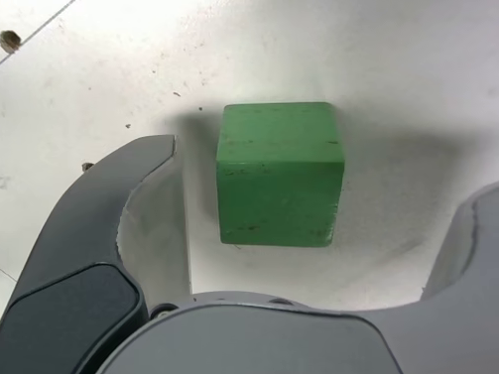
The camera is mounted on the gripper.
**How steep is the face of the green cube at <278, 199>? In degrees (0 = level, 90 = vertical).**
3 degrees

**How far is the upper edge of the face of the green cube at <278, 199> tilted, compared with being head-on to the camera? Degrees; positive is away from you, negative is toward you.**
-39

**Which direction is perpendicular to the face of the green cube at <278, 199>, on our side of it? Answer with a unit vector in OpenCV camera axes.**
(-0.06, 0.60, -0.80)

